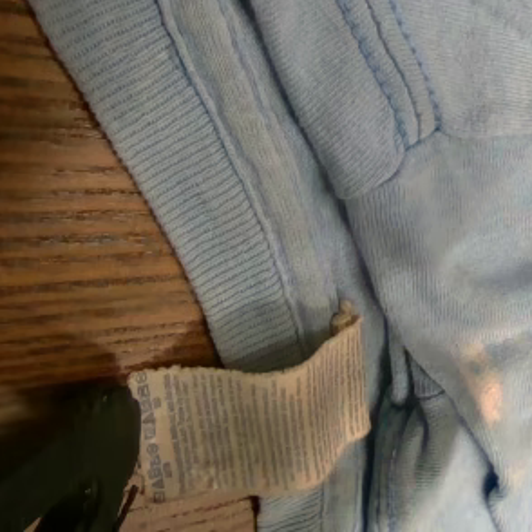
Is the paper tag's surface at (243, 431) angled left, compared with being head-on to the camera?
No.

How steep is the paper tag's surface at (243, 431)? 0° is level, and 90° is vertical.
2 deg.

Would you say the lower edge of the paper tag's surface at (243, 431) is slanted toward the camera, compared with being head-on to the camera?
No.

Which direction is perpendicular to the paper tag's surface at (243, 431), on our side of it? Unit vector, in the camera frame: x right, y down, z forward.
[0.32, 0.33, -0.89]

